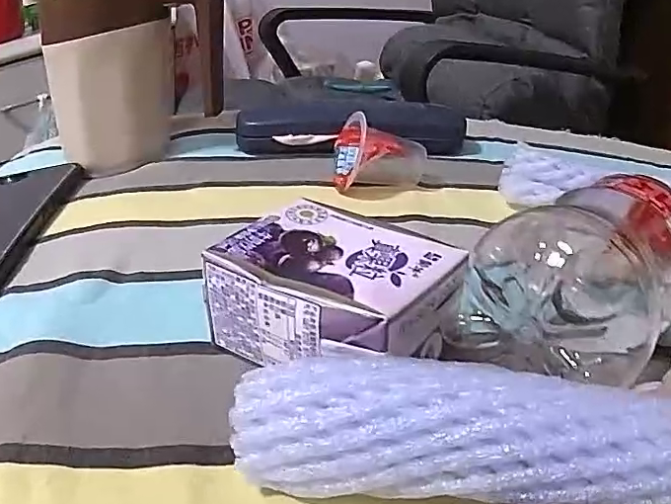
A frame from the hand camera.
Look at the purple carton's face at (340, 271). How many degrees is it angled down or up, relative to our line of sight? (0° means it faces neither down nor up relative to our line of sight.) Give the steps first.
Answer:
Normal (right, down, forward): (-0.02, -0.87, -0.49)
Result: Up by 59°
